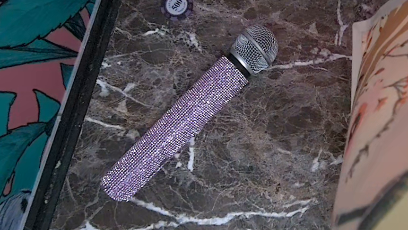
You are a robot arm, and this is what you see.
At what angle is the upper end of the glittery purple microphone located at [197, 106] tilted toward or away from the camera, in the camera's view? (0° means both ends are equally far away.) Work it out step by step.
Ends: upper [269, 30]; lower [110, 196]
Axis, lower to upper (right, down, forward): x=0.68, y=-0.72, z=-0.11
Result: toward by 7 degrees
